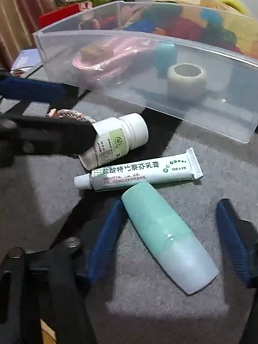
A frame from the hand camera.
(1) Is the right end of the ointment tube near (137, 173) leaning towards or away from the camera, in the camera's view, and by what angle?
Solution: away from the camera by 2°
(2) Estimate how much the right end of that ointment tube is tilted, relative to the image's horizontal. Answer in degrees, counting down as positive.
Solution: -9
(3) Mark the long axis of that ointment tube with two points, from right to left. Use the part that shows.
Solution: (201, 163) and (74, 182)
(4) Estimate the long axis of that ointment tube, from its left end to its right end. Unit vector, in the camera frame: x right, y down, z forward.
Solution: (0.99, -0.15, 0.00)
